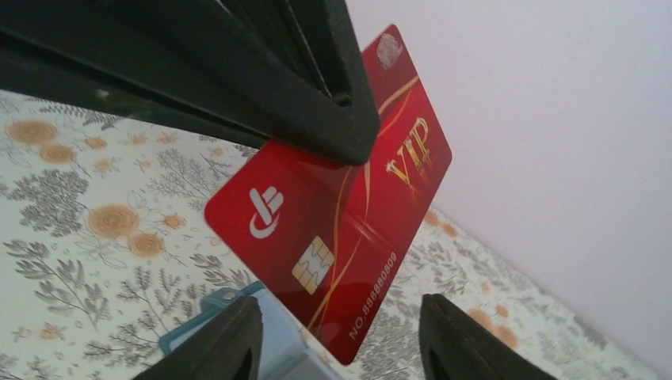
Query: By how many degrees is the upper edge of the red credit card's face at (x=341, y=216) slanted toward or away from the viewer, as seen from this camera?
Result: away from the viewer by 2 degrees
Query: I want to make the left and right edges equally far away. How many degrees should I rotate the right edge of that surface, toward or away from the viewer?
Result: turn it toward the viewer by 45 degrees
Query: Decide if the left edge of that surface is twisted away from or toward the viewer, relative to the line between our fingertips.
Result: toward the viewer
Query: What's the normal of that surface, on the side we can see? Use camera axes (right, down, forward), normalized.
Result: [0.70, -0.07, -0.71]
